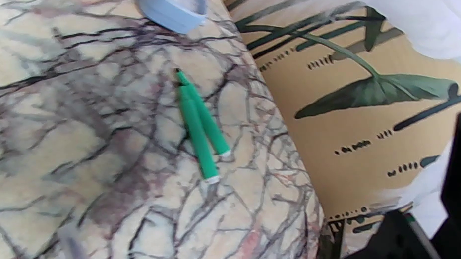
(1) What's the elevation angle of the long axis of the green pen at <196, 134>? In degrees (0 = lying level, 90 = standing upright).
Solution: 1°
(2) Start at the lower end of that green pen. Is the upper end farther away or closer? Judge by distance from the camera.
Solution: farther away
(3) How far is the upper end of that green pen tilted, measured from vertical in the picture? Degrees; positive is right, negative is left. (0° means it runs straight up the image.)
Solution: -19
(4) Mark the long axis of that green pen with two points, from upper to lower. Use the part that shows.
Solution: <180, 86> and <214, 183>
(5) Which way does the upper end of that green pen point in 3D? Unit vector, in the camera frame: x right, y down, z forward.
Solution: (-0.33, -0.92, 0.19)
